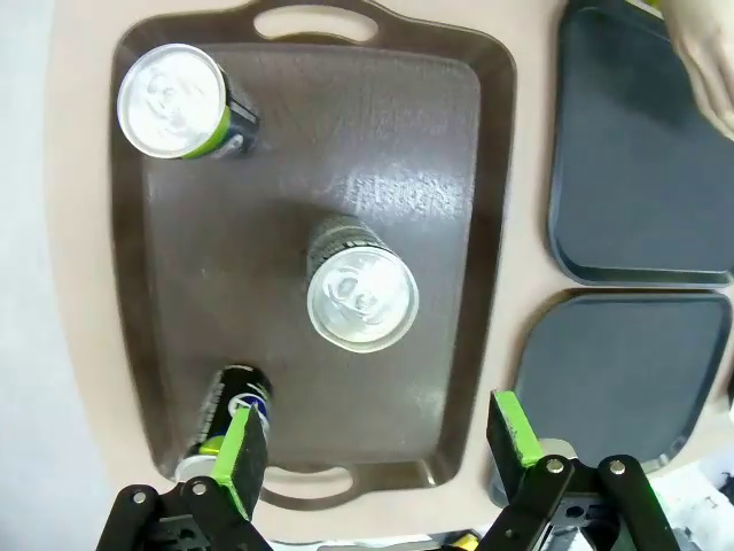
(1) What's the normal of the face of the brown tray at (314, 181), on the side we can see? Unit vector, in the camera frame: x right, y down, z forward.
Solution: [0.12, 0.28, -0.95]
